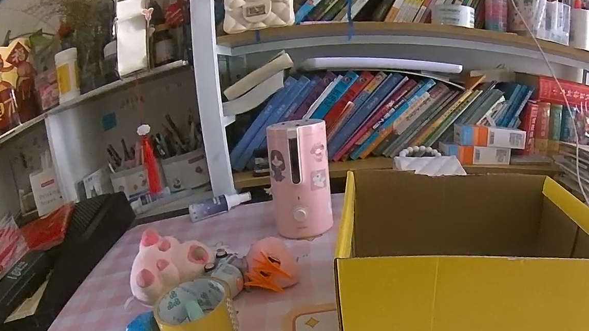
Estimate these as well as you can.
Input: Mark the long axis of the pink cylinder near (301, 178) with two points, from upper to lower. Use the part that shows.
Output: (298, 120) and (305, 237)
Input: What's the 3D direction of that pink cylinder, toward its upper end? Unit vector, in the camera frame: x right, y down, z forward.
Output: (-0.08, -0.97, -0.23)
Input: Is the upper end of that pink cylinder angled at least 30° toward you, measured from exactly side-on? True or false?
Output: false
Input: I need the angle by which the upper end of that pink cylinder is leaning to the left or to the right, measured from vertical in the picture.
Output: to the left by 3°
